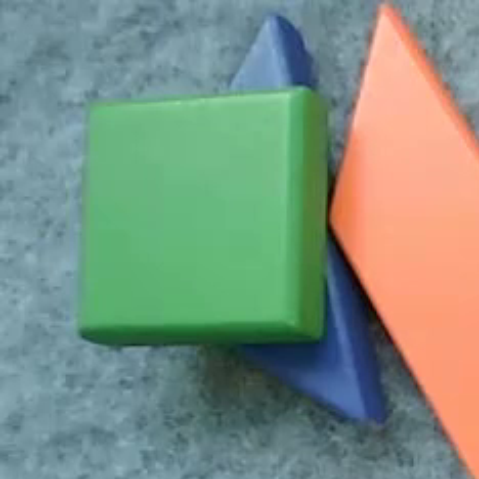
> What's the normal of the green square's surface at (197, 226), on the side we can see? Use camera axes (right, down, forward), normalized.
x=-0.56, y=-0.27, z=-0.79
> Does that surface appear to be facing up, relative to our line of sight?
Yes
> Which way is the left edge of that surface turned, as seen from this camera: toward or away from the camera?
Away
